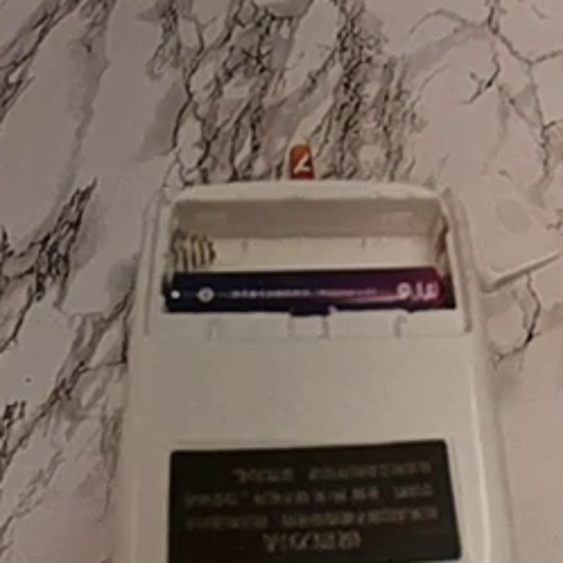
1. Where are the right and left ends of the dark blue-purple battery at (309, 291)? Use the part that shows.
(453, 288) and (166, 293)
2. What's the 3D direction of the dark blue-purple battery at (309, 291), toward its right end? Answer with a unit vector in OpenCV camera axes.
x=1.00, y=-0.01, z=0.04
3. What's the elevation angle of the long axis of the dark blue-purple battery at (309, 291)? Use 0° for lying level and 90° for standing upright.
20°.
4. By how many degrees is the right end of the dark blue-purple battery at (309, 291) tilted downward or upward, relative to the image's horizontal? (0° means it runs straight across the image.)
Up by 1°.
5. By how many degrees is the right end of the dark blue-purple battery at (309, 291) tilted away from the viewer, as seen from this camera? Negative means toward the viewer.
4
